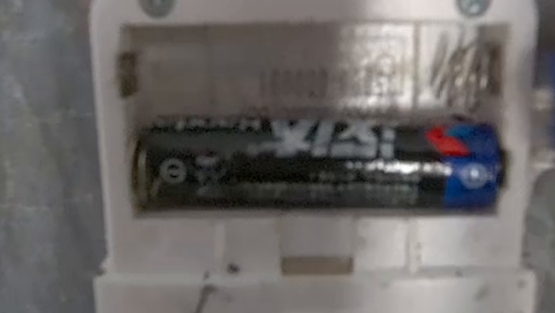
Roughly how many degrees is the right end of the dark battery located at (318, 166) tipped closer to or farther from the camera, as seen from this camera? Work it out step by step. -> Ends: right (505, 169); left (132, 164)
Axis, left to right (right, down, forward): x=1.00, y=0.01, z=-0.06
Result: 0°
